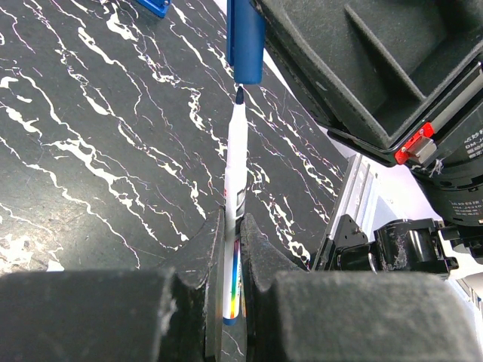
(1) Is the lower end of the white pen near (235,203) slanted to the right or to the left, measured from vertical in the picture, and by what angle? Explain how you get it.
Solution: Ends: lower (230,324); upper (240,87)
Result: 2° left.
